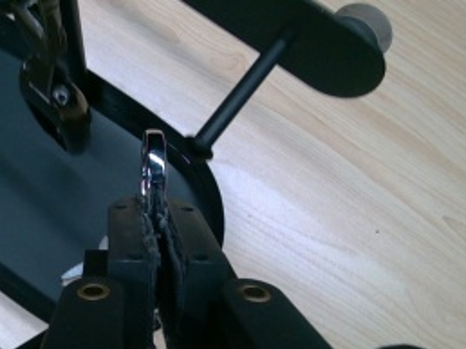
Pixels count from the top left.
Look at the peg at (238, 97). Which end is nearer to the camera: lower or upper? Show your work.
Ends: lower (192, 154); upper (290, 32)
Axis, upper to lower (right, down, forward): (-0.55, 0.74, -0.39)
Result: The lower end.
